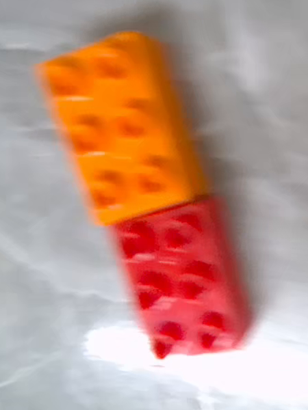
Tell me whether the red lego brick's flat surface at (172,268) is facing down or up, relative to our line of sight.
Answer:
Down
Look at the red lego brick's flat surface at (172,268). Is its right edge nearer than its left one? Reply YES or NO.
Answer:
YES
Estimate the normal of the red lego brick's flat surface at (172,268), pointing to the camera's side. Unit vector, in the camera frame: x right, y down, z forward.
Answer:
x=-0.40, y=0.10, z=-0.91
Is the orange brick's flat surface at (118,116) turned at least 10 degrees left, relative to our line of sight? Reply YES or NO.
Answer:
YES
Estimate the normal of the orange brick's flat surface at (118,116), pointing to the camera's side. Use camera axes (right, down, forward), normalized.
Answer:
x=-0.41, y=0.16, z=-0.90
